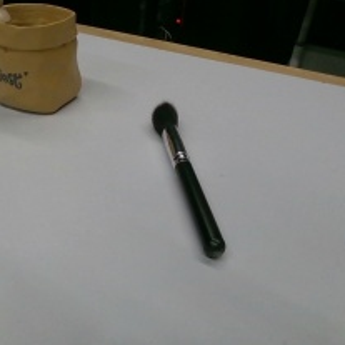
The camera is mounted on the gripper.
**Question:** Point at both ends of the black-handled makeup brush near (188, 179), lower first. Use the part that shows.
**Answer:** (219, 256) and (158, 105)

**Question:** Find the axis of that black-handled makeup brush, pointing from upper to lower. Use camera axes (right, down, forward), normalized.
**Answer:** [0.22, 0.62, -0.76]

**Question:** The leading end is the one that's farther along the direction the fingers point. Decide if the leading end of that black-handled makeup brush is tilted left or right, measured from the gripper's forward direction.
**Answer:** Left.

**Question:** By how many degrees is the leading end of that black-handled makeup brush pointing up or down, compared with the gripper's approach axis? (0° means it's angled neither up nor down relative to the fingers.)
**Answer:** 19° up.

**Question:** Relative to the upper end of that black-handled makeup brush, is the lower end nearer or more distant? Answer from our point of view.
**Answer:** Nearer.

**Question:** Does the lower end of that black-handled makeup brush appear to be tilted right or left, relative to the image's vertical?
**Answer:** Right.

